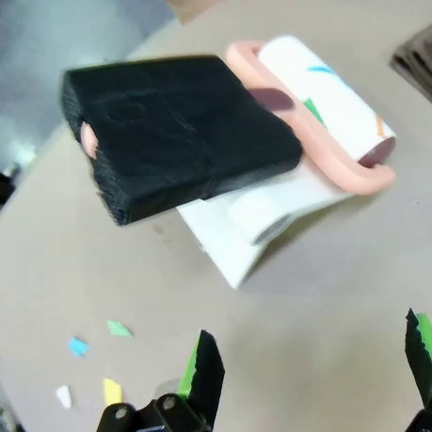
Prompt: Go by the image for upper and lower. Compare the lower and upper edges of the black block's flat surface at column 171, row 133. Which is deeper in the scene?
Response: The upper edge.

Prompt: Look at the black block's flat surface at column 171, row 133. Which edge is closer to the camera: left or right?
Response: The left edge.

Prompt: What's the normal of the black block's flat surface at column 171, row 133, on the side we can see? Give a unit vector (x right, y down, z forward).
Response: x=0.32, y=-0.51, z=-0.80

